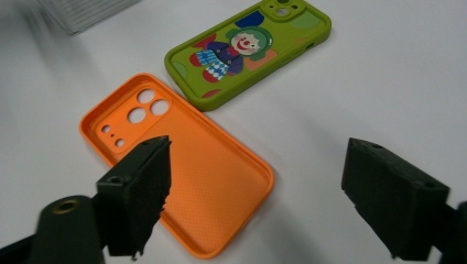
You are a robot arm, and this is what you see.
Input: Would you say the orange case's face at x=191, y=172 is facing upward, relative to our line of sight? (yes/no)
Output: yes
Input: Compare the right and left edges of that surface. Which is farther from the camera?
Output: left
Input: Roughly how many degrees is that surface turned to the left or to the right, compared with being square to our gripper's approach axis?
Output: left by 10°
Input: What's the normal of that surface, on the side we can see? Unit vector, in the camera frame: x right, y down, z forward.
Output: [-0.11, -0.45, -0.89]
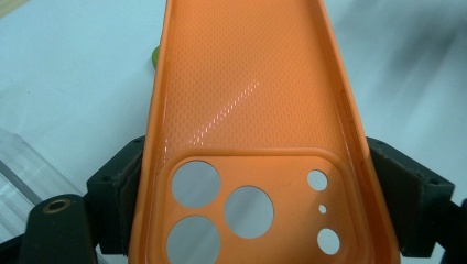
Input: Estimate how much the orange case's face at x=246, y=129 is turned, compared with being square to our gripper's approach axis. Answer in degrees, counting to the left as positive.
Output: -6
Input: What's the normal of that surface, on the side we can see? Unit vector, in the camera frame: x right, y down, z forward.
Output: [0.08, -0.45, -0.89]
